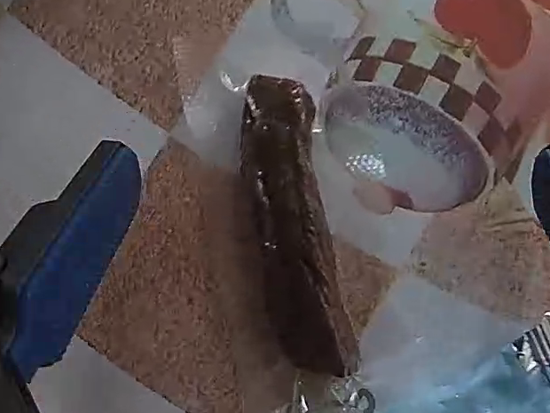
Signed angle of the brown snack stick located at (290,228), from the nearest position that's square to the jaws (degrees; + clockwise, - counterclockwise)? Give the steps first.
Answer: Ends: upper (265,74); lower (320,380)
Axis, lower to upper (right, down, forward): (-0.16, -0.99, -0.03)
Fingers: (0.10, -0.60, 0.80)
Result: -12
